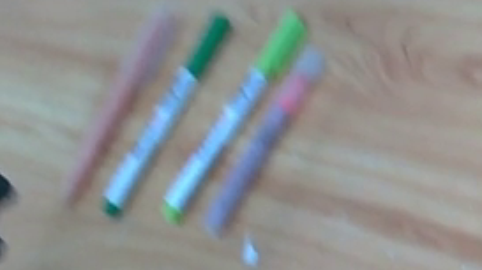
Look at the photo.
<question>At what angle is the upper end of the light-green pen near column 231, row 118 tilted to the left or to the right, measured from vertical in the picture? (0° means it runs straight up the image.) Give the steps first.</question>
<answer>Ends: upper column 301, row 18; lower column 164, row 217
Result: right by 35 degrees</answer>
